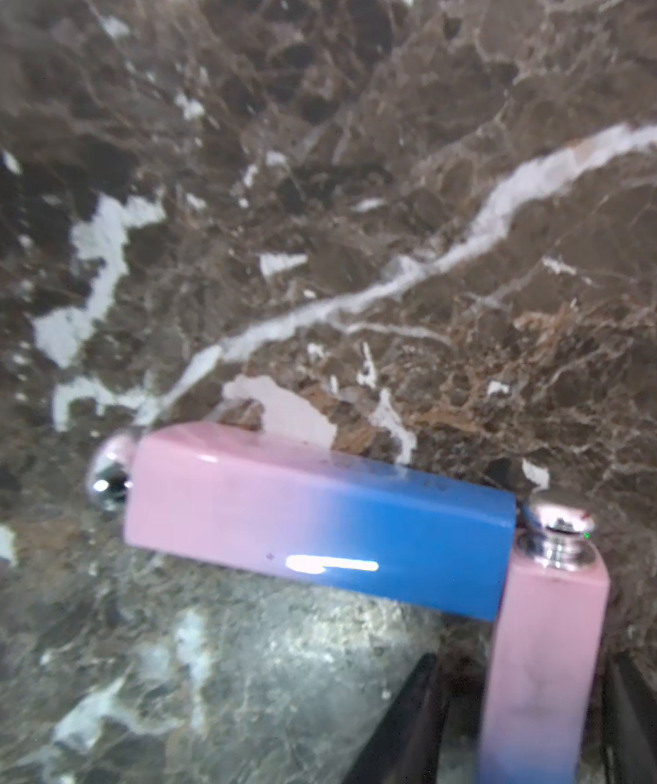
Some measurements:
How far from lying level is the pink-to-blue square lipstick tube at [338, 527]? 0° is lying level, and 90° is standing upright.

1 degree

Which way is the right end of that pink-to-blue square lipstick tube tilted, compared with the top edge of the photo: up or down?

down

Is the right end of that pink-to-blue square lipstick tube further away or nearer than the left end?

nearer

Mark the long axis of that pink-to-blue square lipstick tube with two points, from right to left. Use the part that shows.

[508, 568] and [122, 475]

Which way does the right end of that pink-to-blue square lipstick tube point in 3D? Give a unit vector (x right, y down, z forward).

[0.91, 0.24, -0.34]

